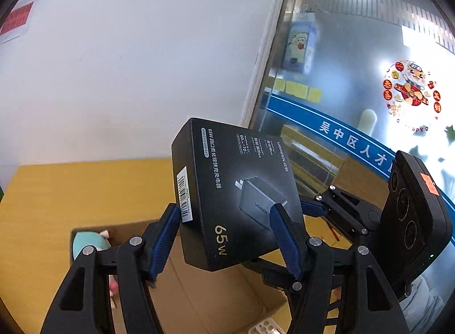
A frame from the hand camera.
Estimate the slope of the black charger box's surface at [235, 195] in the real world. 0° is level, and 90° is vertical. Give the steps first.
Normal (right, down, forward): (0.53, -0.34, -0.78)
Up: (0.24, -0.86, -0.46)
Result: 39°.
